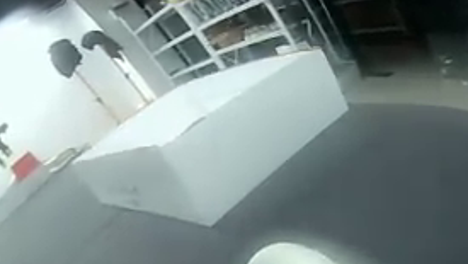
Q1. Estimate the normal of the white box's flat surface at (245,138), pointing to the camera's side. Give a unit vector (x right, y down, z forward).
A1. (0.60, -0.08, -0.80)

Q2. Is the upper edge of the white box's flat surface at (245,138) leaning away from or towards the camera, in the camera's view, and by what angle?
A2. away by 4°

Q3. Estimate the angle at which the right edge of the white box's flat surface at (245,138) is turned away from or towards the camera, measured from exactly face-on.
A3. away by 39°

